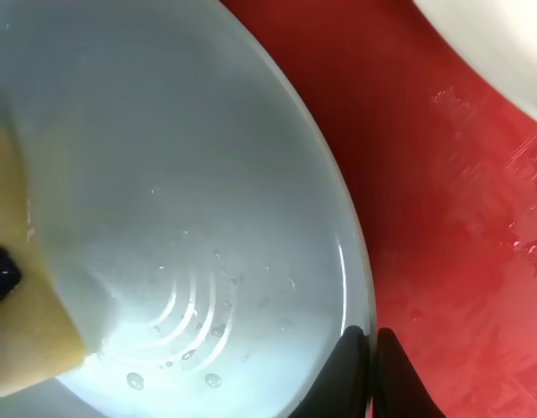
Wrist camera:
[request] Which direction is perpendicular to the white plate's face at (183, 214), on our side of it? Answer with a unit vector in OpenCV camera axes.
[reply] (-0.46, 0.25, -0.85)
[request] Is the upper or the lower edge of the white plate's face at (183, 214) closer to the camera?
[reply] Upper.
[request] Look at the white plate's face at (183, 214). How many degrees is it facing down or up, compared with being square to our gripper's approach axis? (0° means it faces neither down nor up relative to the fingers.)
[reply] Up by 10 degrees.
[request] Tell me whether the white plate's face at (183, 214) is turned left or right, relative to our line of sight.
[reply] Left.
